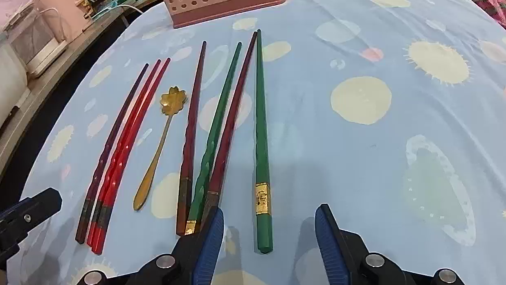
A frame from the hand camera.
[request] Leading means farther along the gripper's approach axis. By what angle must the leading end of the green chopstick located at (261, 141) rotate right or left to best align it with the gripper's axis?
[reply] turn it right by 3°
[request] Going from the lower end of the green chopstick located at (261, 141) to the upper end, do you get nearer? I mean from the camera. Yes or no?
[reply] no
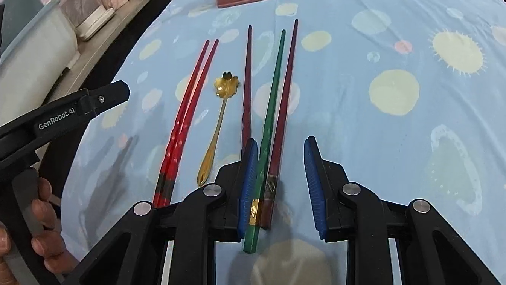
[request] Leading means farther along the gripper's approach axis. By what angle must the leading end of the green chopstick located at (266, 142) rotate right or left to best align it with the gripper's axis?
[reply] turn it left by 7°
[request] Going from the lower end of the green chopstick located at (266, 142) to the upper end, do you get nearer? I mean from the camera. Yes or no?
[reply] no
